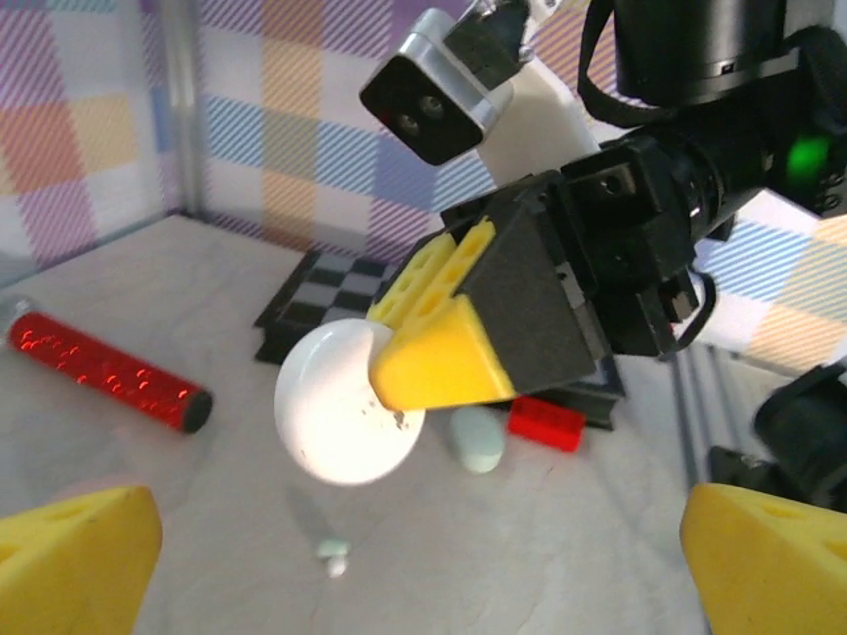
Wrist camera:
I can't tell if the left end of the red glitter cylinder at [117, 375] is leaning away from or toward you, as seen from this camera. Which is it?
away
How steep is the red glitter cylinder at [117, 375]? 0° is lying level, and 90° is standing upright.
3°
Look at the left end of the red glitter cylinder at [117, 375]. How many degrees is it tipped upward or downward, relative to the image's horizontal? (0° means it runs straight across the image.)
up by 27°
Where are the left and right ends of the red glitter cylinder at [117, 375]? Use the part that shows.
[14, 323] and [206, 419]
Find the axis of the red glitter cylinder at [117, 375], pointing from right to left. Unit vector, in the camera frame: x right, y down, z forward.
(-0.91, -0.36, 0.22)
